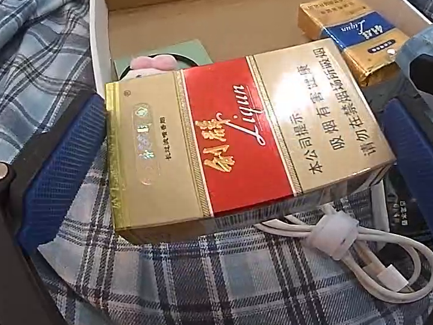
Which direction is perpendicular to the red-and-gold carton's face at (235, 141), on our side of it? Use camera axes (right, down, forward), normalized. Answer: (-0.07, -0.40, -0.91)
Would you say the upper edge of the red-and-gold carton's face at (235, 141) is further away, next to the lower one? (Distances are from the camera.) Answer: Yes.
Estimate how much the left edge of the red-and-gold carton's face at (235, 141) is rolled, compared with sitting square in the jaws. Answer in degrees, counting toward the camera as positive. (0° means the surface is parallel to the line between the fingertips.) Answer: -2
